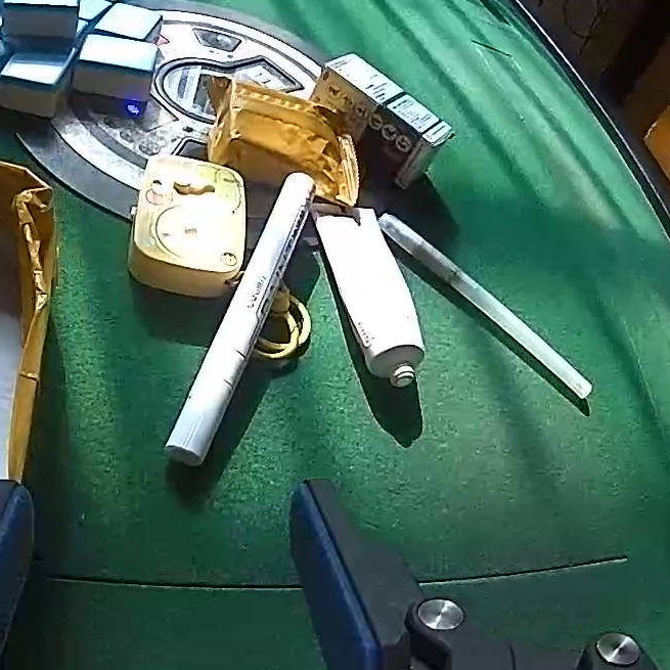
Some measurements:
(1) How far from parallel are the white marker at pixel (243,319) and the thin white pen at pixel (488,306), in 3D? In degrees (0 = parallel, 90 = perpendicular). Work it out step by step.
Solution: Ends: upper (305,174); lower (179,463)
Axis, lower to upper (right, down, forward): (0.26, -0.78, 0.57)
Other ends: right (591,400); left (379,217)
Other axis, left to right: (0.78, 0.63, -0.01)
Result: 73°
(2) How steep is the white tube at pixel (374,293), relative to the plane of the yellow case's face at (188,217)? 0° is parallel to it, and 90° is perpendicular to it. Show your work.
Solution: Ends: upper (339,203); lower (406,385)
Axis, lower to upper (right, down, forward): (-0.22, -0.75, 0.63)
Other normal: (0.41, -0.51, -0.76)
Result: 11°
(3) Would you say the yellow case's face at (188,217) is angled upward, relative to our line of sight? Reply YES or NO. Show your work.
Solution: Normal (right, down, forward): (0.41, -0.51, -0.76)
Result: YES
